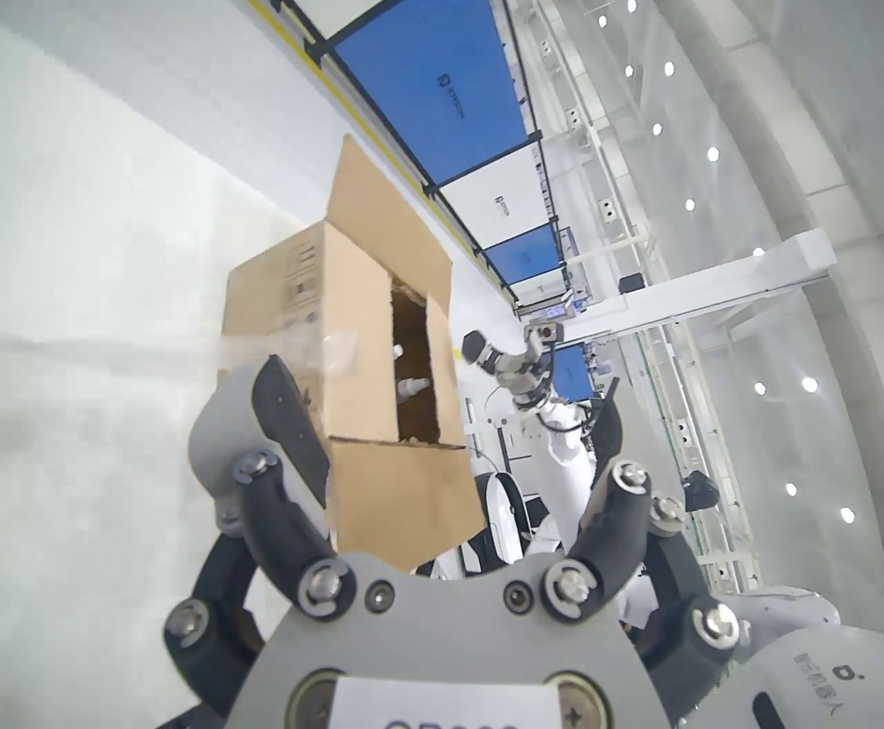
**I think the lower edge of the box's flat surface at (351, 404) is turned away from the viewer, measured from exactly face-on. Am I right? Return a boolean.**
false

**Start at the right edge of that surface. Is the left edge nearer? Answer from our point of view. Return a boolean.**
true

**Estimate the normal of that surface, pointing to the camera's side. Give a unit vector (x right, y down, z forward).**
(0.87, -0.27, -0.42)

